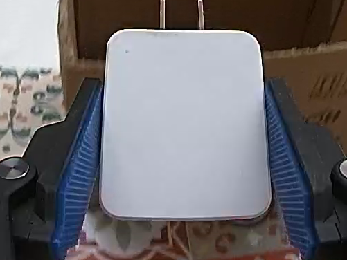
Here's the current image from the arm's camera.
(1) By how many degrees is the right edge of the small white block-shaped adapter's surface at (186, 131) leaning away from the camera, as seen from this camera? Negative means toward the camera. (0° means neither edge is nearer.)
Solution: 8
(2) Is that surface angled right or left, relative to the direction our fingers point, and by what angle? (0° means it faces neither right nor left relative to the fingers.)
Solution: 9 degrees right.
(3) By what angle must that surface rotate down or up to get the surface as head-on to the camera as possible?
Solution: Turn it 8 degrees down.
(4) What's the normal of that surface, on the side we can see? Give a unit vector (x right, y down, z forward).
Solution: [0.11, -0.14, -0.98]
